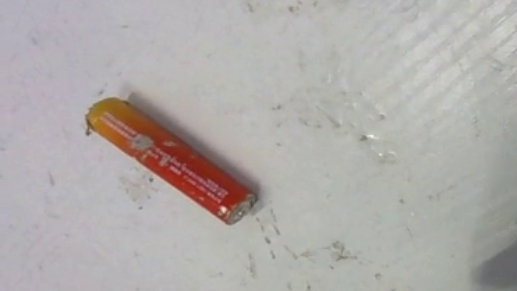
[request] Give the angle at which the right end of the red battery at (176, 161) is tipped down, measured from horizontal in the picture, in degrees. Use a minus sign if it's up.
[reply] 35
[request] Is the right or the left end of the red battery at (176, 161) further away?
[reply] Left
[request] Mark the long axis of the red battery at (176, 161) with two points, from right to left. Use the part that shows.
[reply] (248, 212) and (94, 103)
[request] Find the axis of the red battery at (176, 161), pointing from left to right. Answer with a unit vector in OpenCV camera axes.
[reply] x=0.73, y=0.58, z=-0.35
